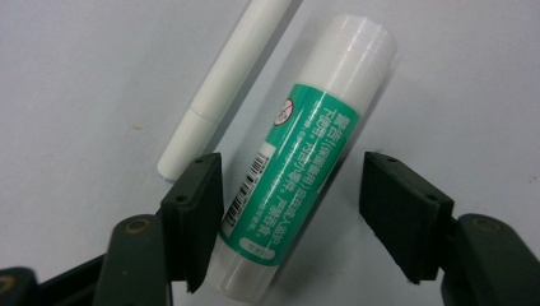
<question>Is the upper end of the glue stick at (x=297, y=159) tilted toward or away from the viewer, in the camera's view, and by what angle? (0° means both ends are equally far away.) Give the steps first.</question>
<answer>Ends: upper (x=368, y=20); lower (x=228, y=295)
Axis, lower to upper (right, down, forward): x=0.45, y=-0.89, z=-0.05
Result: toward the viewer by 2 degrees</answer>
